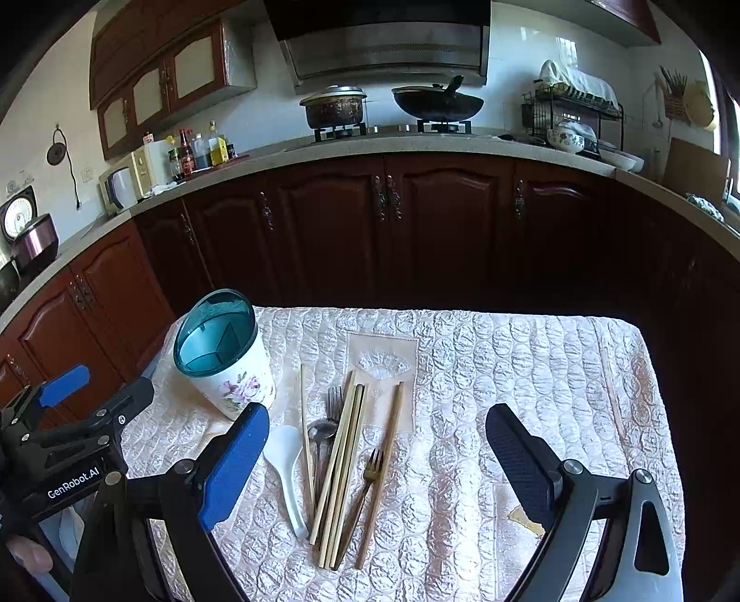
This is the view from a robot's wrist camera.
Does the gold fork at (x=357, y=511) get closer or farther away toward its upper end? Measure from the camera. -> farther away
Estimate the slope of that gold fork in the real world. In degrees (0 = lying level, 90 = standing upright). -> 2°
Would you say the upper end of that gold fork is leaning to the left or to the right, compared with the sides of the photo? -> right
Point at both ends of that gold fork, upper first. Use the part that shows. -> (x=379, y=450) and (x=333, y=569)
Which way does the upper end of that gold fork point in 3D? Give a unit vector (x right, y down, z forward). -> [0.31, -0.55, 0.77]
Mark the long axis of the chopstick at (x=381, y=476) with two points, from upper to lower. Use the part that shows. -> (x=401, y=381) and (x=358, y=569)
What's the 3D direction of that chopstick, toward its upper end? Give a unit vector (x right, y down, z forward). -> [0.22, -0.57, 0.79]
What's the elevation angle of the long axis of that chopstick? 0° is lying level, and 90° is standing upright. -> 1°
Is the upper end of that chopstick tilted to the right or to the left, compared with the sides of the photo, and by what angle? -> 13° right
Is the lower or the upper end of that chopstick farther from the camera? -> upper
